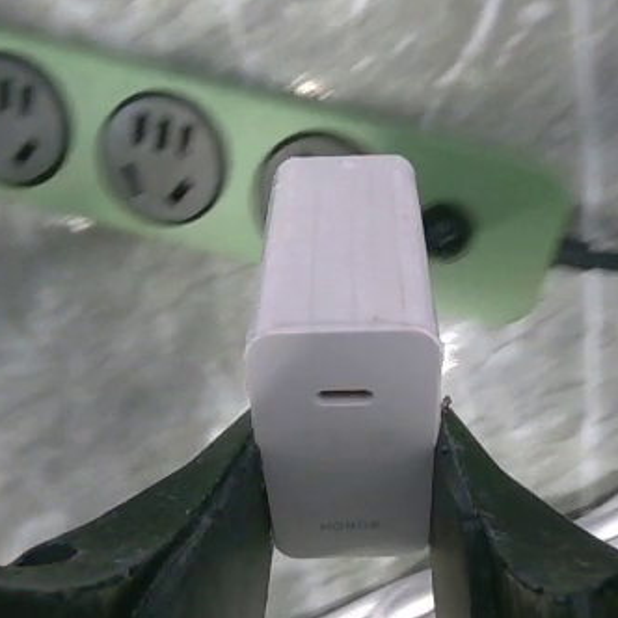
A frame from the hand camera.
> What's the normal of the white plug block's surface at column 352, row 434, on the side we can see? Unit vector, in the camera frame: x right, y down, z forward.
(-0.08, 0.58, -0.81)
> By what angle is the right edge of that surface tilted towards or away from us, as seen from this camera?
3° towards
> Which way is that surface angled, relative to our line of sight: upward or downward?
down
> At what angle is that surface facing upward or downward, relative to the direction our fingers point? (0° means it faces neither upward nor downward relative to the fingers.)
13° up
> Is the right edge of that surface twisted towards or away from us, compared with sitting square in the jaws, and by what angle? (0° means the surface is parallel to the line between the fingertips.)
0°
